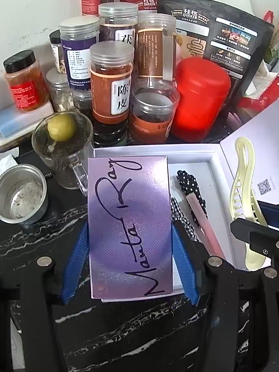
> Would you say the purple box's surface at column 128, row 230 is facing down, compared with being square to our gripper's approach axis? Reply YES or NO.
NO
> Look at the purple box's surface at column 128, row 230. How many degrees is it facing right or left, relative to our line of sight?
3 degrees right.
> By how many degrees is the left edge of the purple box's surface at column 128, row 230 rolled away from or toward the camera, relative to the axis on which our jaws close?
2 degrees toward the camera.
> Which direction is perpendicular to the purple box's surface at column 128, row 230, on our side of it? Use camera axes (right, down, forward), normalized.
x=0.11, y=-0.17, z=-0.98
